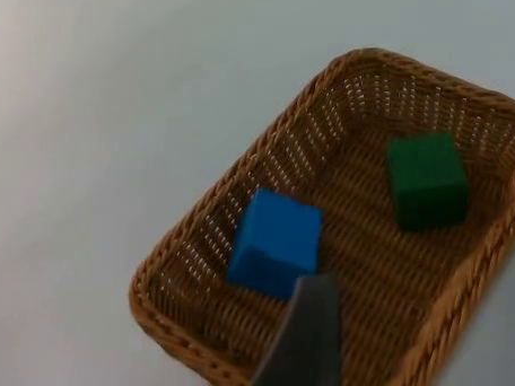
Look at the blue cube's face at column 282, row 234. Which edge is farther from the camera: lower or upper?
Upper
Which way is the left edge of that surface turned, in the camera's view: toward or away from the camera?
Toward
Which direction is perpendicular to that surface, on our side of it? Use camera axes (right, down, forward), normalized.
x=0.30, y=-0.51, z=-0.81
